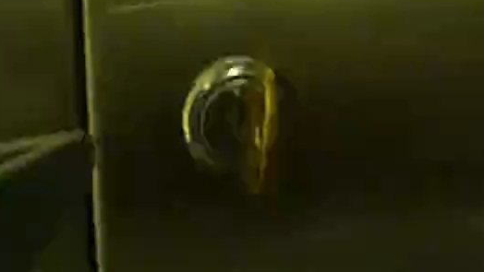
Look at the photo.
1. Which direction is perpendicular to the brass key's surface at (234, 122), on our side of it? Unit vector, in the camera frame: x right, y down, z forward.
(0.16, 0.16, -0.98)
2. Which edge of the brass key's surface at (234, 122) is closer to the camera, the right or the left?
the left edge
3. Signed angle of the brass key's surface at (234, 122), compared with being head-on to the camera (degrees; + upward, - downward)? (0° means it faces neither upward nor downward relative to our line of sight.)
-8
